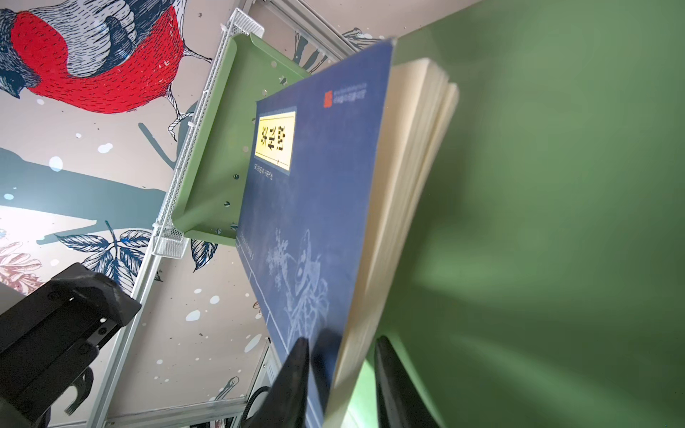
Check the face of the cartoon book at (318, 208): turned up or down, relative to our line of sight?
up
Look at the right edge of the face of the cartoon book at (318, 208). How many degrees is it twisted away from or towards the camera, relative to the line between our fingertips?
towards by 59 degrees
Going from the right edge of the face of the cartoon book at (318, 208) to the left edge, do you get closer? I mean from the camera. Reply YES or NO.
NO
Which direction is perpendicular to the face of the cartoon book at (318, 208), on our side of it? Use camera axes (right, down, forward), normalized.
(-0.85, -0.09, -0.52)
